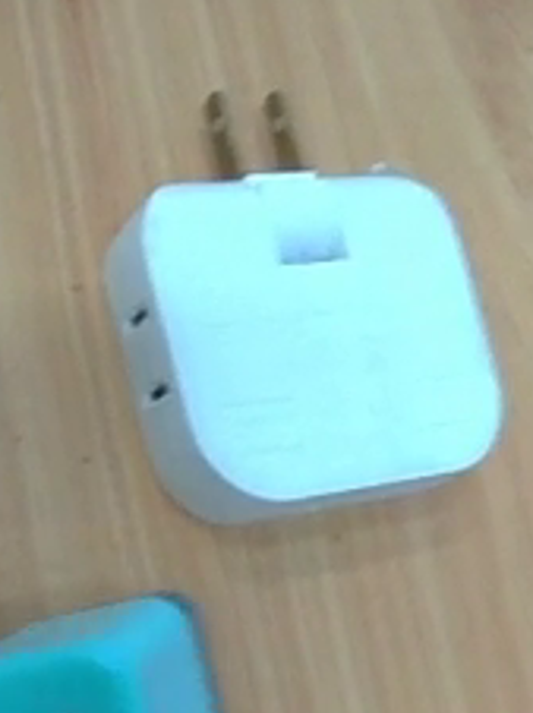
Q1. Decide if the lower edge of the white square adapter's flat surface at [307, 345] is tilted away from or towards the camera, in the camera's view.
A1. Towards

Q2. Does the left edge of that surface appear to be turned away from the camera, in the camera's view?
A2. No

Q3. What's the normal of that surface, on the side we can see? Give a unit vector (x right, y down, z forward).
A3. (0.50, -0.36, -0.79)

